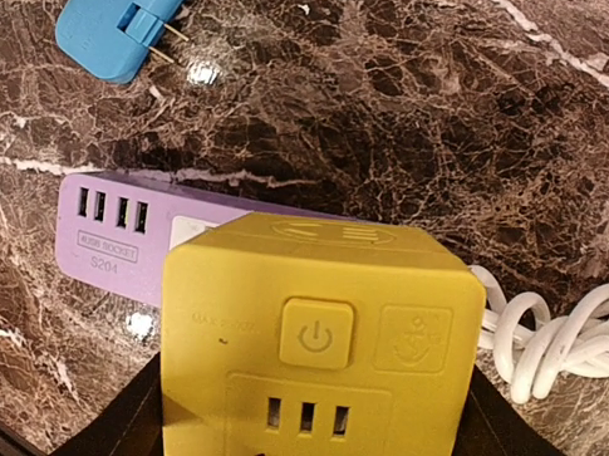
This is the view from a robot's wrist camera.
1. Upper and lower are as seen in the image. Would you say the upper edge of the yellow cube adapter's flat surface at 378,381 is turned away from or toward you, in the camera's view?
Toward me.
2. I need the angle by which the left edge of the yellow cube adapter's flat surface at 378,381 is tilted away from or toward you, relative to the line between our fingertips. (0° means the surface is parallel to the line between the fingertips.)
Away from me by 5°.
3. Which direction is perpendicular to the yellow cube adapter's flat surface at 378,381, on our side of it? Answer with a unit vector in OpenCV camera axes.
x=-0.09, y=0.15, z=-0.99
